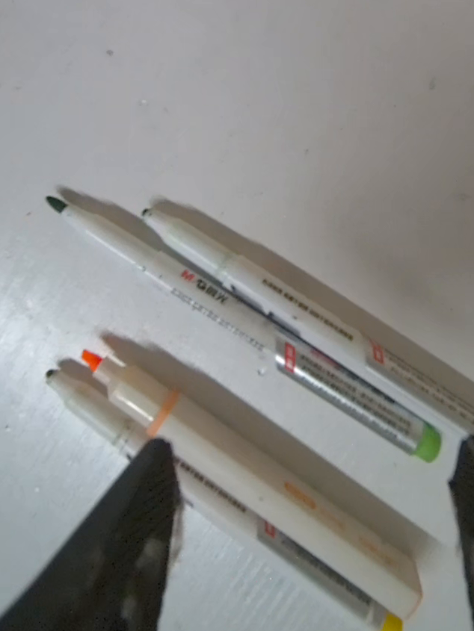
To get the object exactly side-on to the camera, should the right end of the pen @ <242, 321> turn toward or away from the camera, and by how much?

Turn it toward the camera by 5°.

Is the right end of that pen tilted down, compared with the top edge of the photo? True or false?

True.

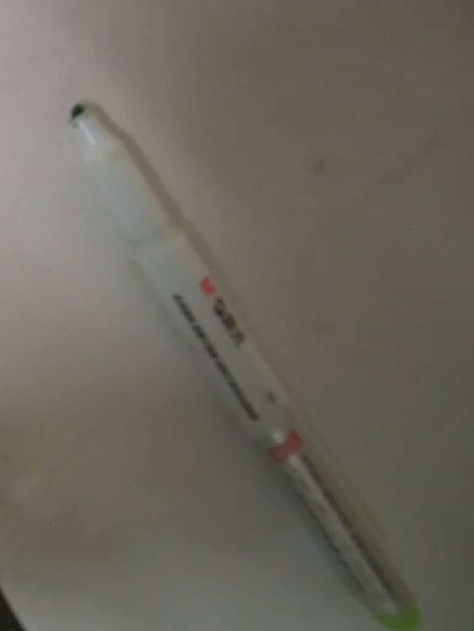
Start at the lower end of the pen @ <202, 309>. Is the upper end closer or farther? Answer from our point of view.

Closer.

